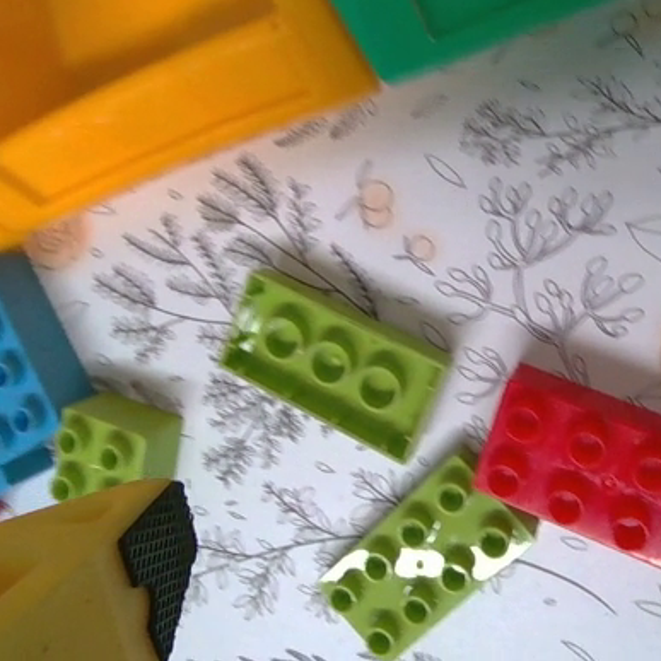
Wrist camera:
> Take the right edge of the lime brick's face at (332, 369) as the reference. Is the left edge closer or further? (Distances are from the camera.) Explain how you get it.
Normal (right, down, forward): x=-0.39, y=0.15, z=-0.91
Result: Further.
